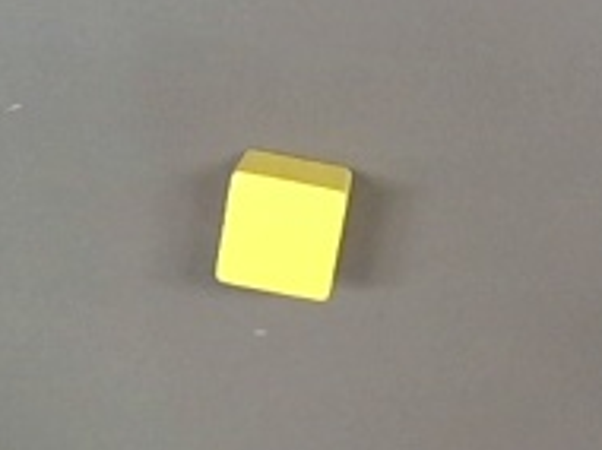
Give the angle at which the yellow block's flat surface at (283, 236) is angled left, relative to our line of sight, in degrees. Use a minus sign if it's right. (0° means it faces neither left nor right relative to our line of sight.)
7
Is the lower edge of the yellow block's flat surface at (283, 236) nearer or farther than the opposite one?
farther
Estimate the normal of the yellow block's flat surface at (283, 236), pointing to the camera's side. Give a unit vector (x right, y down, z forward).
[-0.10, 0.25, -0.96]
